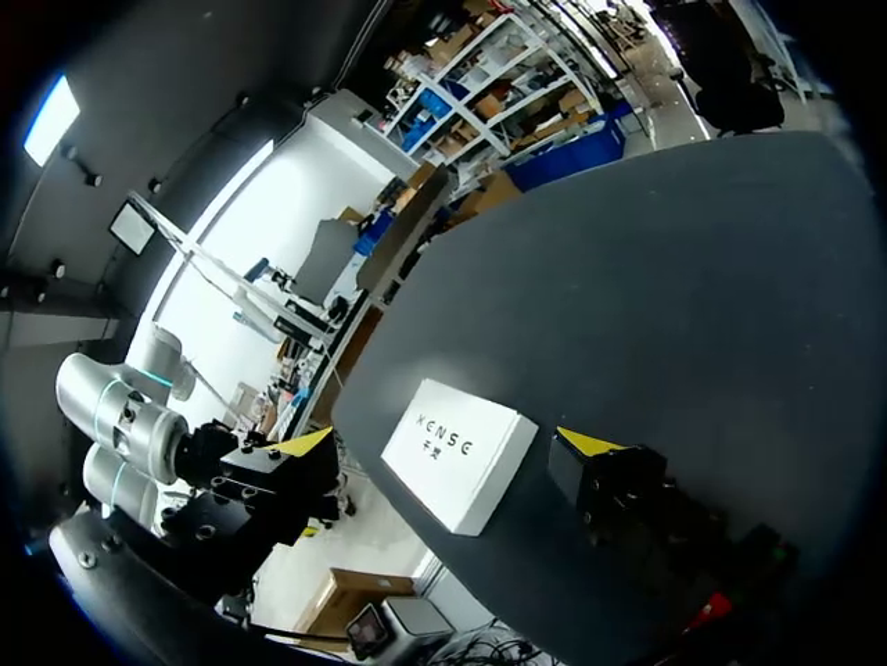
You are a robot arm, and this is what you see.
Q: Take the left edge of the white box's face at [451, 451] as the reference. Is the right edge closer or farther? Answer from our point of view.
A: Closer
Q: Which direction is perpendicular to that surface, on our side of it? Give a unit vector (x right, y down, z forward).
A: x=-0.69, y=-0.55, z=-0.47
